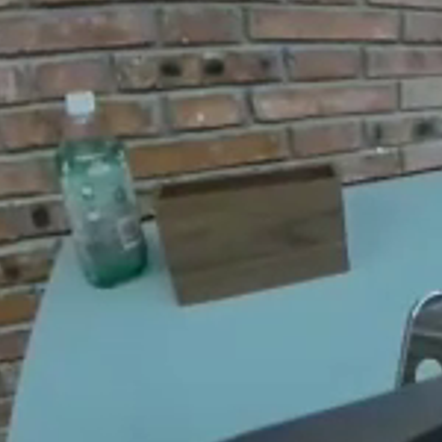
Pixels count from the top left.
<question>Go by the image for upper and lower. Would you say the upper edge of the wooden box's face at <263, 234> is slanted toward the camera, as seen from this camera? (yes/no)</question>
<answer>Yes</answer>
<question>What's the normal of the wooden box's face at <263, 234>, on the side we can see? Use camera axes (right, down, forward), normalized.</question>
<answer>x=0.00, y=0.35, z=-0.94</answer>
